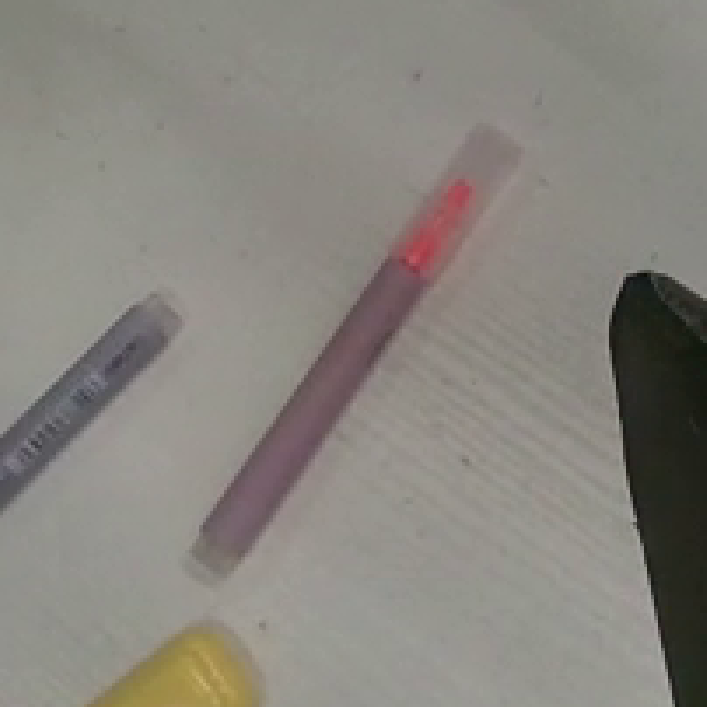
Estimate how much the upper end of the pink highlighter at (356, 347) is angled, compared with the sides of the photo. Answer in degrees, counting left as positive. -35
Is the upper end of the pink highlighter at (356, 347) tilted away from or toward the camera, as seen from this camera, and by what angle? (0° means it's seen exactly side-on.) Away by 7°
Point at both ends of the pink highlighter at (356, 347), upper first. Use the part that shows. (504, 135) and (201, 567)
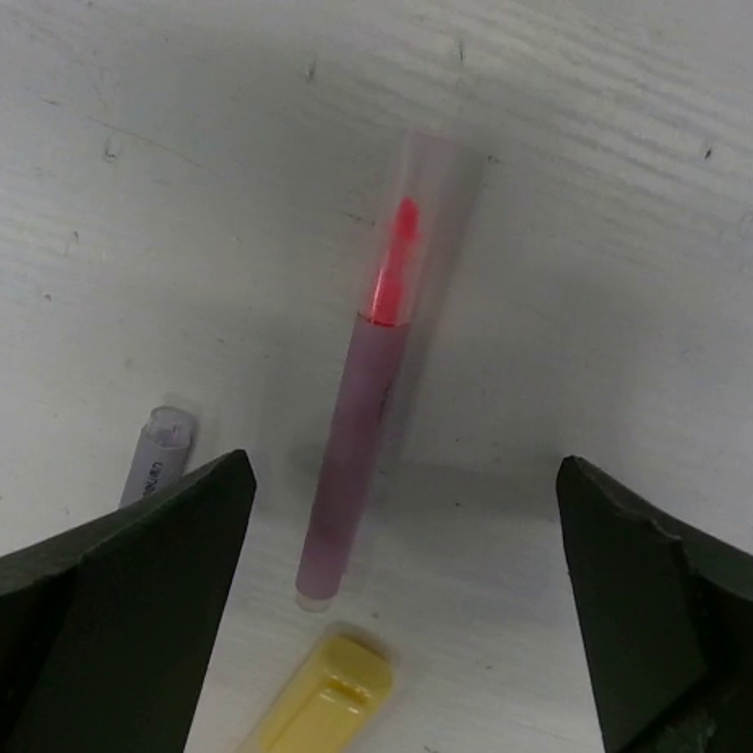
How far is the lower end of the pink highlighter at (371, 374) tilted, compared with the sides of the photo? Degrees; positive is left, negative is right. 14
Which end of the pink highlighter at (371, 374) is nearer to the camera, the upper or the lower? Upper
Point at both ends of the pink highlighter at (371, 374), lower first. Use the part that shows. (313, 610) and (430, 136)
